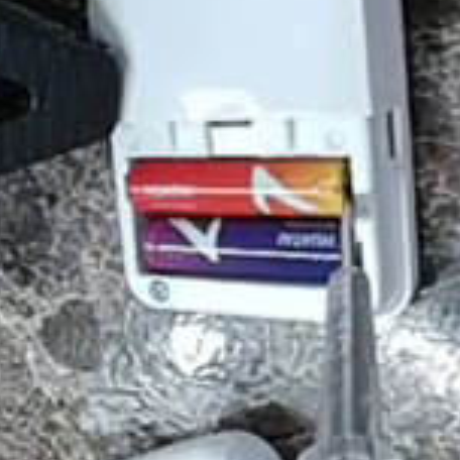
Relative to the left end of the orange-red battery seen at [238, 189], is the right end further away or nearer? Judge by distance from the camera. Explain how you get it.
Ends: right [346, 189]; left [131, 188]
Axis, left to right (right, down, forward): (0.86, 0.02, -0.52)
Result: Nearer.
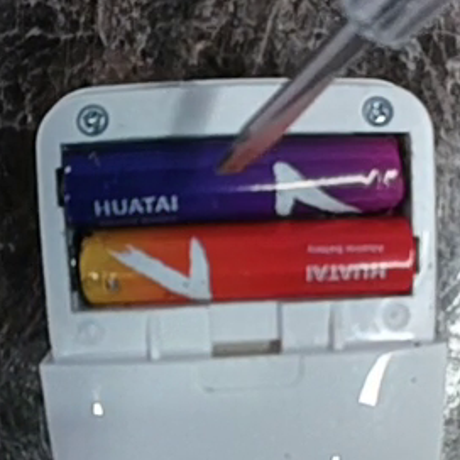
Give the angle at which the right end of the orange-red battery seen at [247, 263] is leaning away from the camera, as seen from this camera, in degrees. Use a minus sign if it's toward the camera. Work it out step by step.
Ends: right [415, 254]; left [79, 274]
Axis, left to right (right, down, forward): (1.00, -0.06, 0.01)
Result: 2
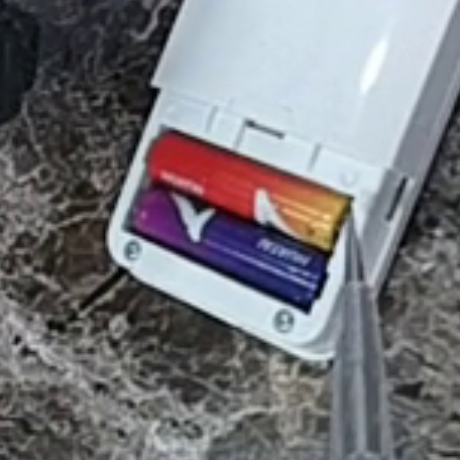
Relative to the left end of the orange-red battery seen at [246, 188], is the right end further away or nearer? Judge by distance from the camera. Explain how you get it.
Ends: right [342, 225]; left [150, 153]
Axis, left to right (right, down, forward): (0.77, 0.32, -0.55)
Result: Nearer.
